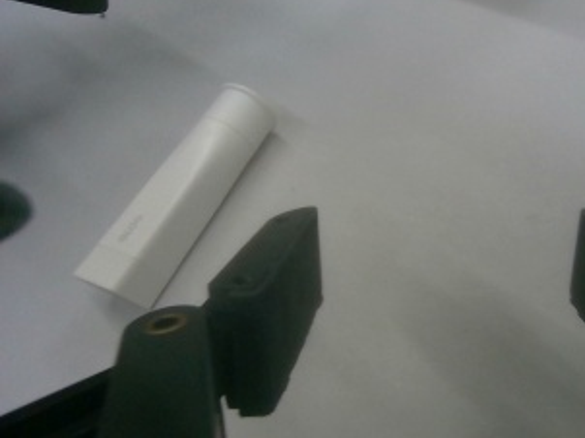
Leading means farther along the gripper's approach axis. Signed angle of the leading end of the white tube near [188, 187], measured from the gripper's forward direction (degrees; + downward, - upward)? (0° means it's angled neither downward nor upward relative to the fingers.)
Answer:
-45
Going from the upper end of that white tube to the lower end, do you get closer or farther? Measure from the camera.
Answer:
Closer
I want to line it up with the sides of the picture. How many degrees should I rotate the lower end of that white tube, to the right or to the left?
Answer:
Turn it to the right by 37°
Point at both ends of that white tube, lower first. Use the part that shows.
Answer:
[111, 292] and [257, 95]
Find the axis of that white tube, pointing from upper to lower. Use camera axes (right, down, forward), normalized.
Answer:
(-0.47, 0.83, -0.29)
